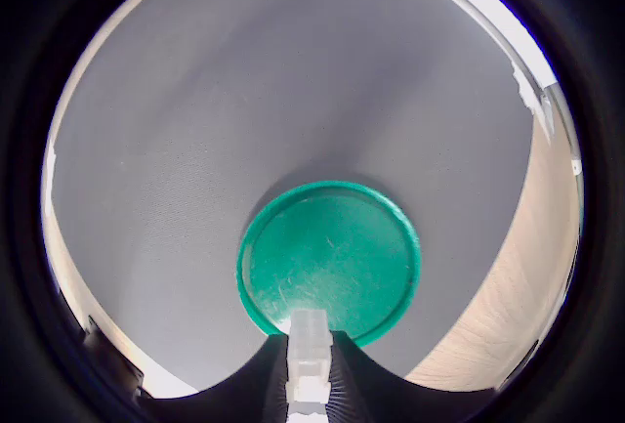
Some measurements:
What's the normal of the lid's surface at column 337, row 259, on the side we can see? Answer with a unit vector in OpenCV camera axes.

(0.08, 0.06, -1.00)

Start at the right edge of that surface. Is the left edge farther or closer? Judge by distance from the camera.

Closer.

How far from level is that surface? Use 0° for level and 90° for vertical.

2 degrees.

